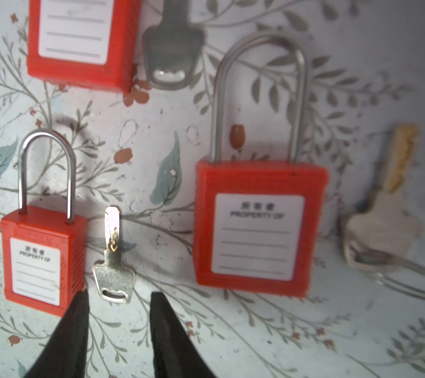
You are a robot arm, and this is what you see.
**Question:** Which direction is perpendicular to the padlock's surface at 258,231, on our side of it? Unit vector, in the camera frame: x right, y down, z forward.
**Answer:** [0.14, 0.26, -0.95]

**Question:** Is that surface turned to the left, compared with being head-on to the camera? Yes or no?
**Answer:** no

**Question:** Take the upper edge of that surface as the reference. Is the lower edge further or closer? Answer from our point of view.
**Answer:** further

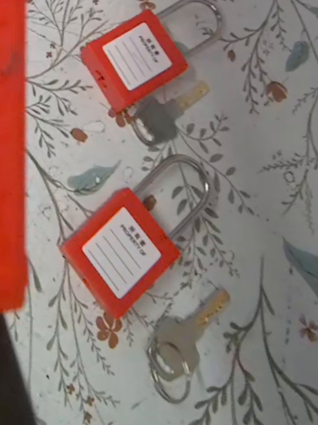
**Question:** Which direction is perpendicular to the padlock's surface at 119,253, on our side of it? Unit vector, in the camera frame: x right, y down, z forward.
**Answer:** [0.34, -0.07, -0.94]

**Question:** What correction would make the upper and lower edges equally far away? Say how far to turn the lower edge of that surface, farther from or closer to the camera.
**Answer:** 0 degrees

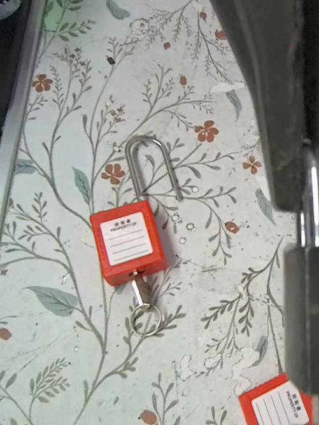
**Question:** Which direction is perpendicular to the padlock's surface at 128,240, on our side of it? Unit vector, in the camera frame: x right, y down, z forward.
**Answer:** [-0.13, -0.40, -0.91]

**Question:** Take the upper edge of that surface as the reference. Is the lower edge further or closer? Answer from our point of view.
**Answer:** closer

